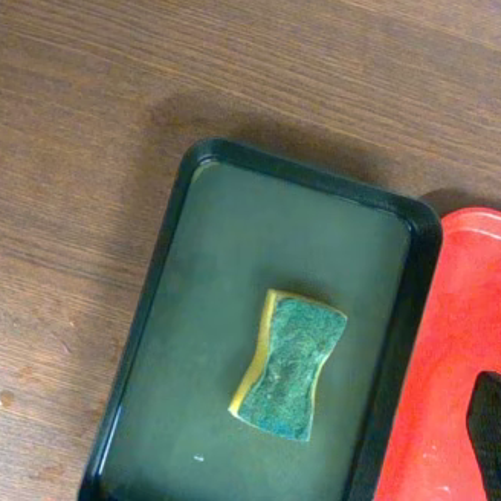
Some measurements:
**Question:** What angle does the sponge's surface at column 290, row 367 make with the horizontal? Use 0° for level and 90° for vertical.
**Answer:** 2°

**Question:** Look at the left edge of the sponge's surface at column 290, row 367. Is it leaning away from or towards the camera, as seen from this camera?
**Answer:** Towards

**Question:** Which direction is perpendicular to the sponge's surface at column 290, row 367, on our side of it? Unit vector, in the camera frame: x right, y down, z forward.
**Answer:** [0.13, -0.03, -0.99]

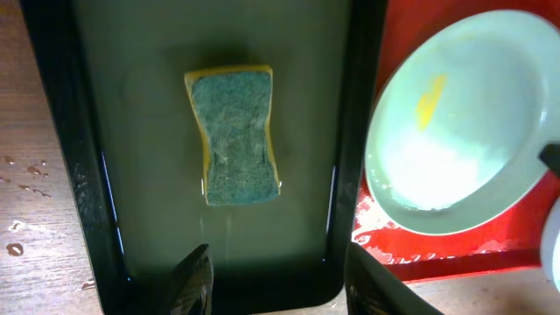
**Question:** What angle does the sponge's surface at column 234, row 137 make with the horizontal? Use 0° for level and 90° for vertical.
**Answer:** 2°

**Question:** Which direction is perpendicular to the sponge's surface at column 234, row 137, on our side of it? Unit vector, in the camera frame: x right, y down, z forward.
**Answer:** [0.19, 0.38, -0.90]

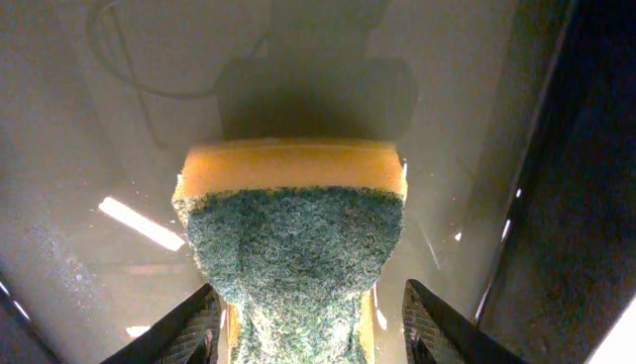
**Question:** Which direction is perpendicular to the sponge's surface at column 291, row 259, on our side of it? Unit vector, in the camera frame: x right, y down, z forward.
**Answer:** [0.04, 0.46, -0.89]

